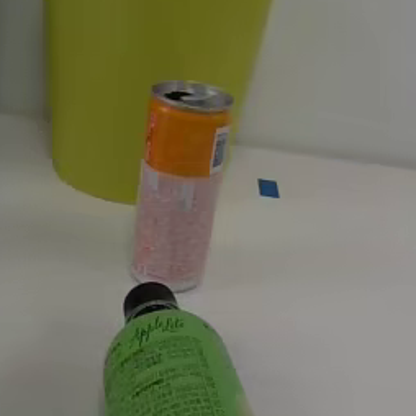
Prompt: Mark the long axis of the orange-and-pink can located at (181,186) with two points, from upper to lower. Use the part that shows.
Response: (196,83) and (165,289)

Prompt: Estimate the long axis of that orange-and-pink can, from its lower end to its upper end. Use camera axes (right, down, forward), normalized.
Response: [0.15, -0.88, -0.46]

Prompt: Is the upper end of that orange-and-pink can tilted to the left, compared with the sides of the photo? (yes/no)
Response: No

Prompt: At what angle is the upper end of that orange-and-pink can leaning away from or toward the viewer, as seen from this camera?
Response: 26 degrees toward the viewer

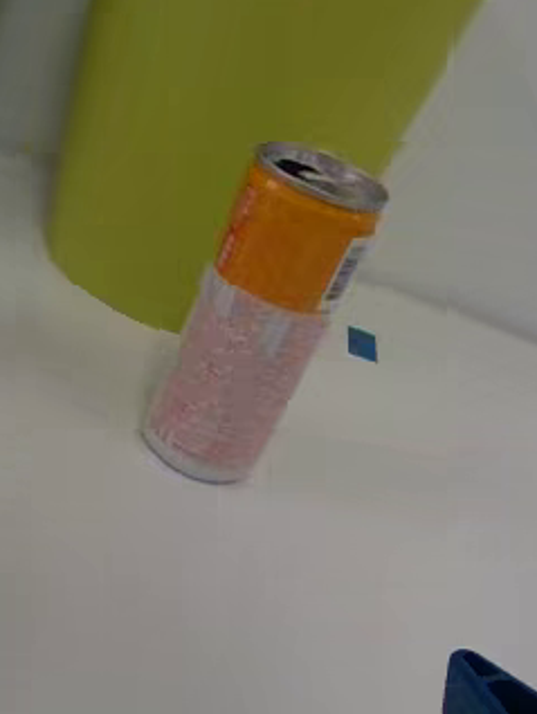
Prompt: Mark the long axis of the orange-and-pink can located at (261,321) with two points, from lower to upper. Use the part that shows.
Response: (190,475) and (336,158)

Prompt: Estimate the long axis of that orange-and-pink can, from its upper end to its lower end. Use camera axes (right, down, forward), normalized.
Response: [-0.38, 0.81, 0.44]

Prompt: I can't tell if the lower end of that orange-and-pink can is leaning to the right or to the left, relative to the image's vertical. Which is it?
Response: To the left

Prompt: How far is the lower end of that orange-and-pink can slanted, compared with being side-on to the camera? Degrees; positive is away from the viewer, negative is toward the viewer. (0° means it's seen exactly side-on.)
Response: 25

